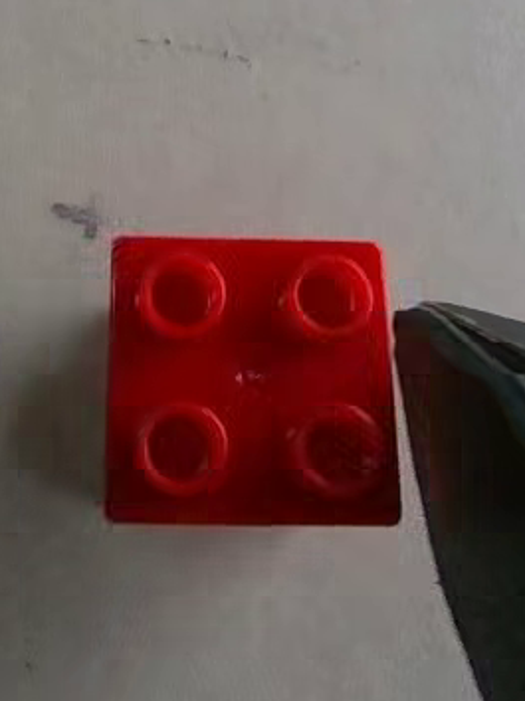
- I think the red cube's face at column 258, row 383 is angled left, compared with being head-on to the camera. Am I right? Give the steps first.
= Normal (right, down, forward): [0.16, -0.18, -0.97]
Result: No.
